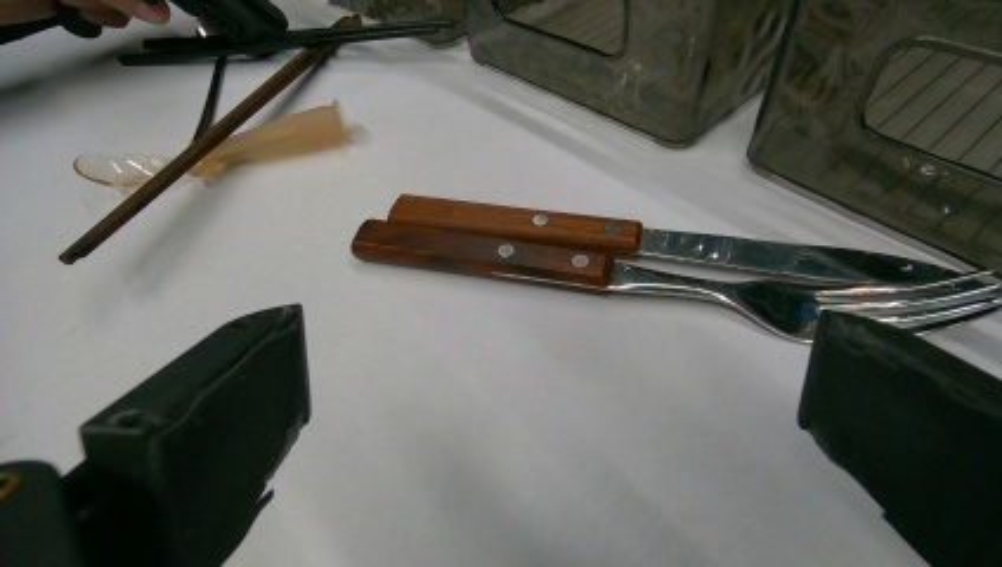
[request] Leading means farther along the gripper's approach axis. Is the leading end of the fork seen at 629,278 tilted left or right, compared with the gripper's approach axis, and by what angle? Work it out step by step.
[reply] Ends: left 353,237; right 995,334
Axis, right to left (right, down, forward): (-0.96, -0.16, 0.23)
Fingers: (-0.01, -0.29, 0.96)
Result: Left by 74°
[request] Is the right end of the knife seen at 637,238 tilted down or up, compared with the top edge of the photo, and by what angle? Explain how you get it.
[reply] Ends: right 955,284; left 389,204
Result: Down by 8°
